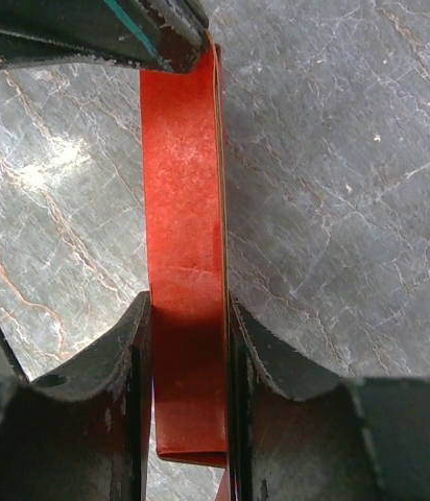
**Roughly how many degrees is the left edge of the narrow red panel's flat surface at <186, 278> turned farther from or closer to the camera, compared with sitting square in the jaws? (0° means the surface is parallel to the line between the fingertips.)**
Farther by 9°

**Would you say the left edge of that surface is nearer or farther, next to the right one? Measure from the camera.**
Farther

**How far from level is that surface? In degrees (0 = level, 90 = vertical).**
3°

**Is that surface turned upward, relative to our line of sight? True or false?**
False

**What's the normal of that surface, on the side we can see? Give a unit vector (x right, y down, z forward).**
[-0.10, 0.16, -0.98]

